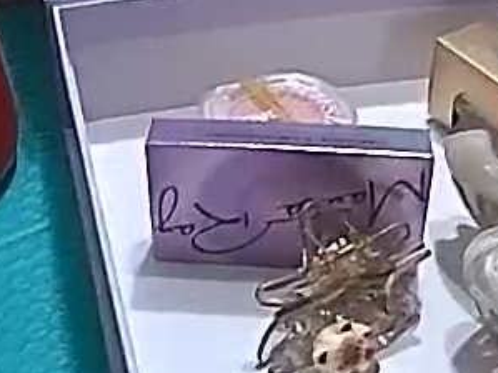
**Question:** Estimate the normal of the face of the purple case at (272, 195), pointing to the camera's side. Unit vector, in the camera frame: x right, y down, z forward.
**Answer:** x=-0.06, y=0.63, z=-0.77

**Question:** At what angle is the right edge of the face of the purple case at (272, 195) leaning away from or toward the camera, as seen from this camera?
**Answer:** 3 degrees toward the camera.

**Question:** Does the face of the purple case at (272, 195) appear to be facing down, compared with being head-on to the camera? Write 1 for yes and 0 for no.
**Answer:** 1

